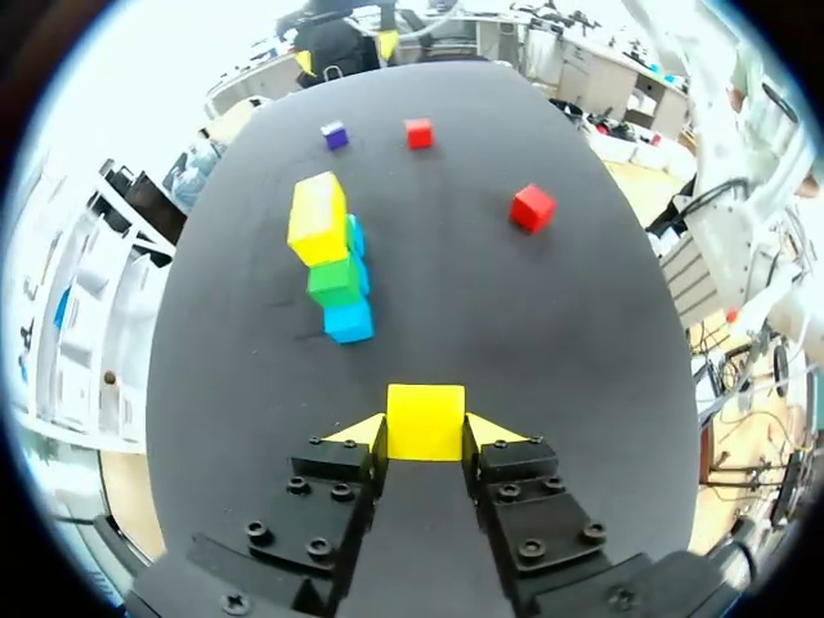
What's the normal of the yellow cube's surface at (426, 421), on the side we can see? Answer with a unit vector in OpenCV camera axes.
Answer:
(-0.02, -0.43, -0.90)
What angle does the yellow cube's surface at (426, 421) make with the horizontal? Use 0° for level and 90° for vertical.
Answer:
7 degrees
